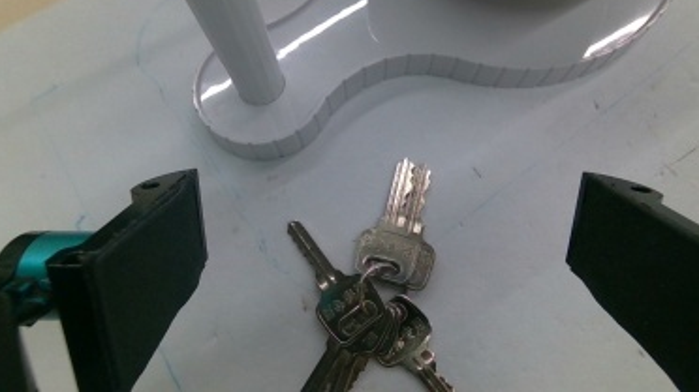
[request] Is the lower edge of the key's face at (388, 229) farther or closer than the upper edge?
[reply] Closer
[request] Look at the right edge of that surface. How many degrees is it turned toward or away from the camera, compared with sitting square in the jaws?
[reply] Toward the camera by 2 degrees
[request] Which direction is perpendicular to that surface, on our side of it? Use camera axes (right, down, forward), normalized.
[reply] x=-0.02, y=-0.33, z=-0.94
